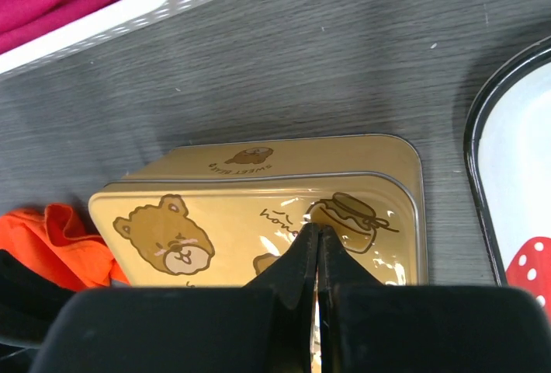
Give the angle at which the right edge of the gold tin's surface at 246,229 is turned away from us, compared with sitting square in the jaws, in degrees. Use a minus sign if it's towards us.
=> -16
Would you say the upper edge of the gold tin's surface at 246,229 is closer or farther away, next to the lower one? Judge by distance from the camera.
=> closer
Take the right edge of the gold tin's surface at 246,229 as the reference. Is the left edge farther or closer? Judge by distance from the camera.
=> farther
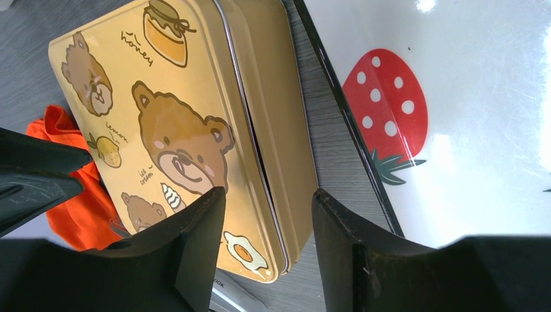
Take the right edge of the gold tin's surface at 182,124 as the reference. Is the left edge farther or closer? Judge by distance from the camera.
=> farther
